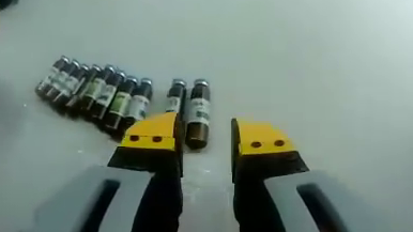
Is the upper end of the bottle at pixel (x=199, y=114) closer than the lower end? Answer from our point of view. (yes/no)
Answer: no
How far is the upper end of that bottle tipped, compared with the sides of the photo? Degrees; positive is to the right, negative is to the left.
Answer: 6
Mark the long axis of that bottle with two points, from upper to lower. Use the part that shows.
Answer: (x=202, y=79) and (x=195, y=149)
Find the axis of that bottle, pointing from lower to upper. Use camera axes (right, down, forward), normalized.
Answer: x=0.06, y=-0.86, z=0.51
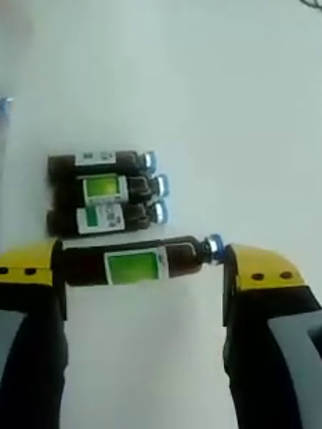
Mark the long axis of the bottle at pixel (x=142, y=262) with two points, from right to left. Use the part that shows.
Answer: (x=223, y=248) and (x=60, y=269)
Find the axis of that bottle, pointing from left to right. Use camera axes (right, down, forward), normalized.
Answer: x=0.97, y=-0.13, z=0.19
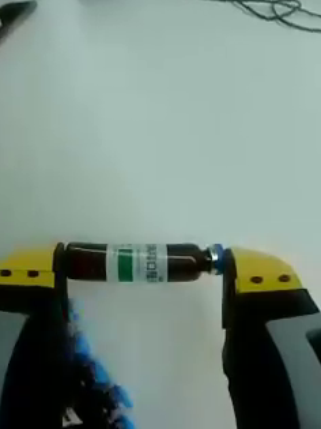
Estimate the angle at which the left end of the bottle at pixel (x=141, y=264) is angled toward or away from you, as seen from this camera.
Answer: toward by 3°
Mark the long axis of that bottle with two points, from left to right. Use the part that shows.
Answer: (x=59, y=259) and (x=223, y=260)
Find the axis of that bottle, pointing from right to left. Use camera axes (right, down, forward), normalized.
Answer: x=-0.99, y=0.00, z=-0.11
